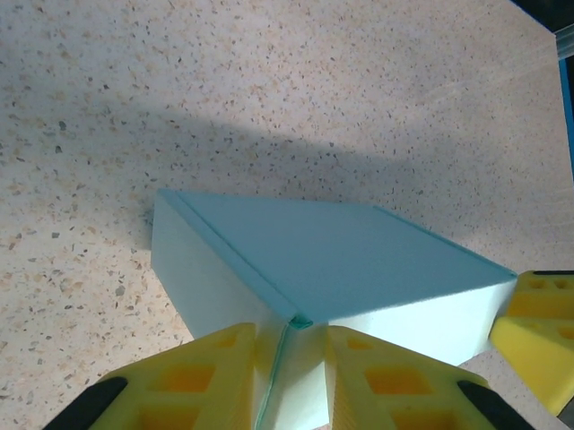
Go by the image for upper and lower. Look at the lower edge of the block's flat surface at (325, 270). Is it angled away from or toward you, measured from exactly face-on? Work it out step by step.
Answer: Normal (right, down, forward): x=0.25, y=-0.93, z=-0.28
Result: Toward.
